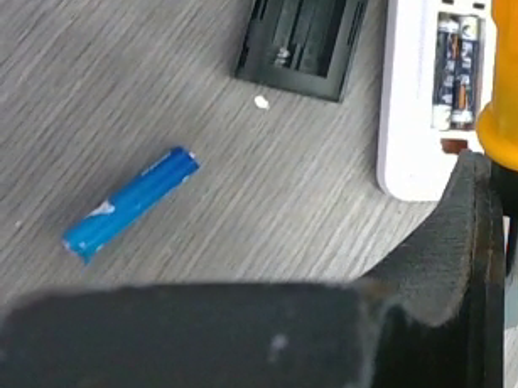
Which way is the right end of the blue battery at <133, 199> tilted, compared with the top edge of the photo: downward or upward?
Upward
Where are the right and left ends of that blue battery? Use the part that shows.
<190, 152> and <70, 252>
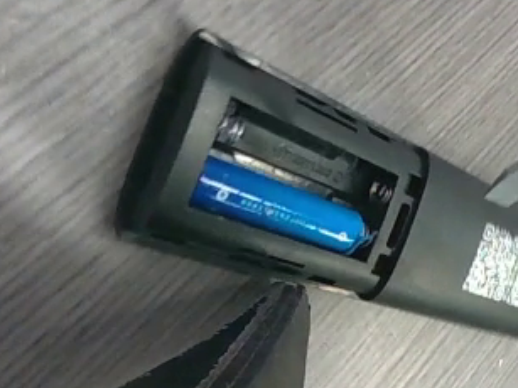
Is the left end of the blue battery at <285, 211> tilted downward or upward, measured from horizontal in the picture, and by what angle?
Upward by 18°
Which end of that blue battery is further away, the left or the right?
The right end
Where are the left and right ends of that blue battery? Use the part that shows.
<196, 181> and <370, 239>
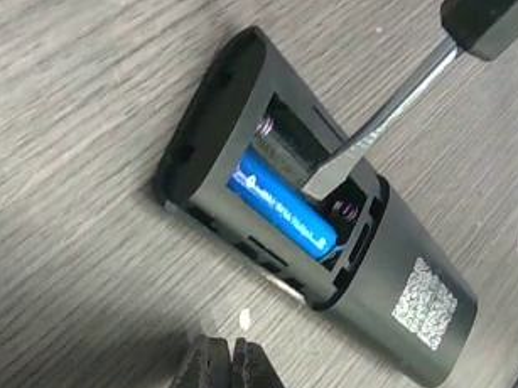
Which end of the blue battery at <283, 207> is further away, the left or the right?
The right end
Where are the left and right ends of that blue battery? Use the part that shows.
<234, 165> and <332, 249>
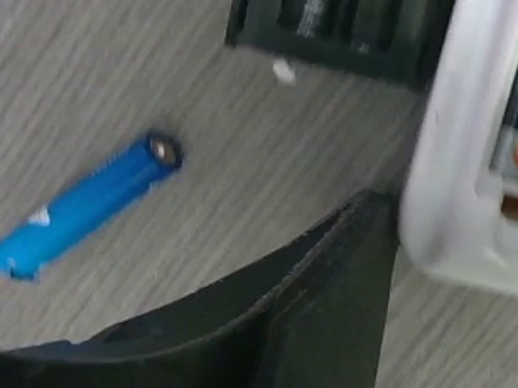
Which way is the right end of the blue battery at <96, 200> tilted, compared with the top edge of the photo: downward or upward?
Upward
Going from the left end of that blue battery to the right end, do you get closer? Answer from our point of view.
Yes
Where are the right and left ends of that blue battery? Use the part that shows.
<177, 142> and <1, 266>
